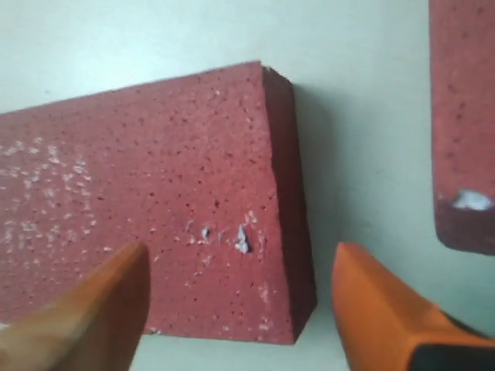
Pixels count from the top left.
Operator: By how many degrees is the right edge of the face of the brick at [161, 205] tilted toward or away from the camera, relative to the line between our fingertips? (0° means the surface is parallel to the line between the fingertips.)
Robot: 23° toward the camera
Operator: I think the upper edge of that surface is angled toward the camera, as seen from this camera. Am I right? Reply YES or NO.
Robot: YES
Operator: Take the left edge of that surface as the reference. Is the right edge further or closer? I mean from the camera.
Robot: Closer
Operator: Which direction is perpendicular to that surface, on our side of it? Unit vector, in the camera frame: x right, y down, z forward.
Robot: (-0.36, 0.11, -0.92)
